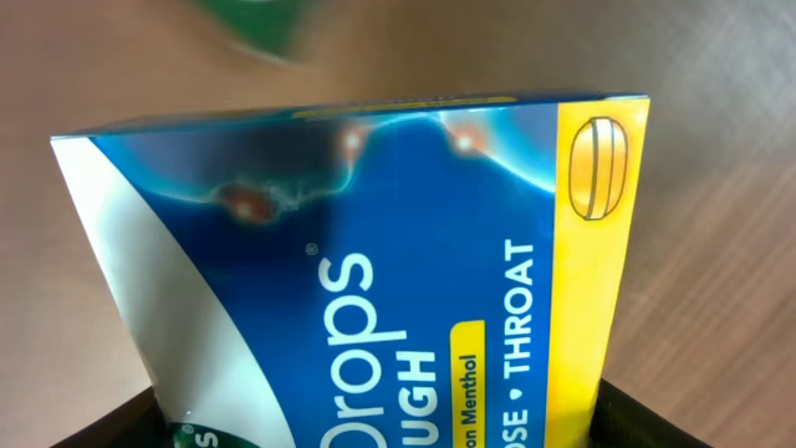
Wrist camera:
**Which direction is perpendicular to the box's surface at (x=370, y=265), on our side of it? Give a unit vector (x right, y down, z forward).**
(0.03, 0.28, -0.96)

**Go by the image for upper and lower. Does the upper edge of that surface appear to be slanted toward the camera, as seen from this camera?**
yes

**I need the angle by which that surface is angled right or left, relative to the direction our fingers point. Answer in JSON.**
{"direction": "right", "degrees": 1}

